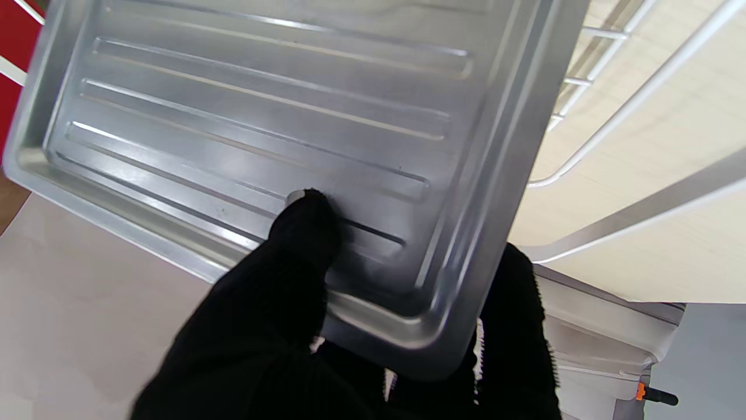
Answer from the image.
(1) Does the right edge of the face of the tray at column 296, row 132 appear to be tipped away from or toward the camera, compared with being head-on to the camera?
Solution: toward
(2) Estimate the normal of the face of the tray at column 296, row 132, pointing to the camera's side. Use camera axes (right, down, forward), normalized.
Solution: [-0.25, 0.00, -0.97]
